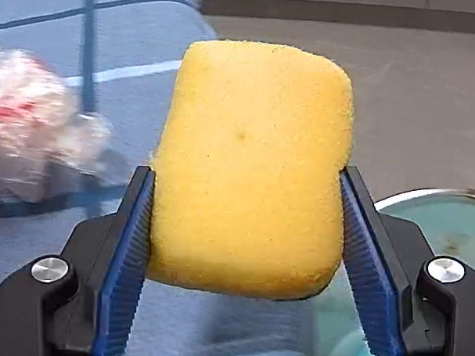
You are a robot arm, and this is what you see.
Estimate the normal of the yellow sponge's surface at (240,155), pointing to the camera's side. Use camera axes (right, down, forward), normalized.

[-0.05, -0.45, -0.89]

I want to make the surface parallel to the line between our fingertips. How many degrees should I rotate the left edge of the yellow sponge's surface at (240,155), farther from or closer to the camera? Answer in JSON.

{"turn": "closer", "degrees": 2}

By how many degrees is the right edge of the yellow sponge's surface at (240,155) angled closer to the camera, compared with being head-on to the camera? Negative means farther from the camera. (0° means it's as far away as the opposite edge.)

3

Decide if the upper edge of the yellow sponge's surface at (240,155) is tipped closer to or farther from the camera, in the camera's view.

Farther

